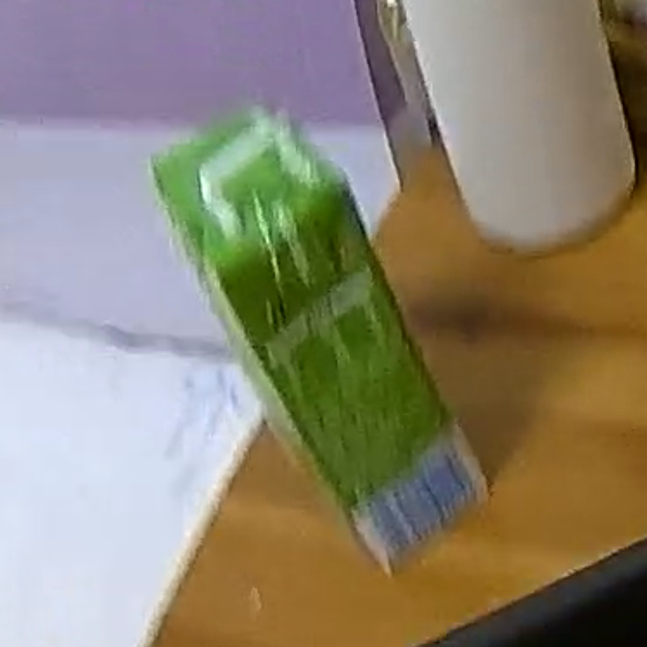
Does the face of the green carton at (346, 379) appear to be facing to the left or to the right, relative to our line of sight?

right

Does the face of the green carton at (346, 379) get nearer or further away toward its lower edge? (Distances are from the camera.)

further away

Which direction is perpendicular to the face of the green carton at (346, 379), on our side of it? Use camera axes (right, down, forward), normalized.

[0.37, 0.43, -0.82]

